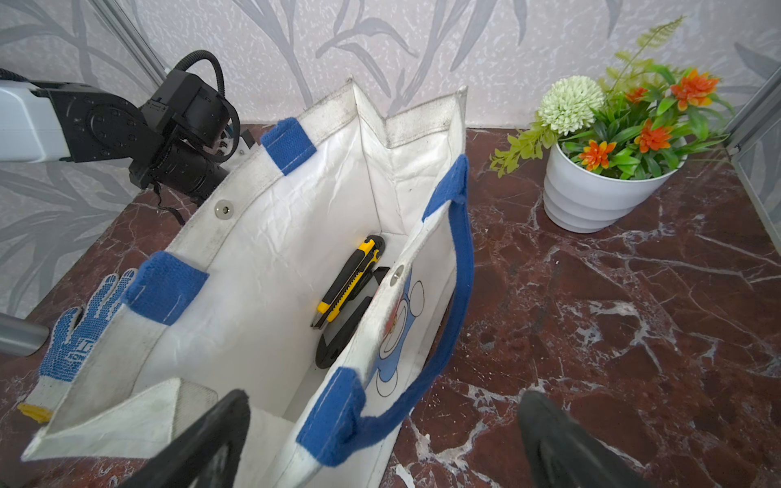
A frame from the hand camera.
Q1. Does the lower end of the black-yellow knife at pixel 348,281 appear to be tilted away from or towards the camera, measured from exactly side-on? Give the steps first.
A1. Ends: lower 314,328; upper 380,236
Axis, upper to lower (right, down, forward): x=-0.51, y=0.70, z=-0.50
Result: towards

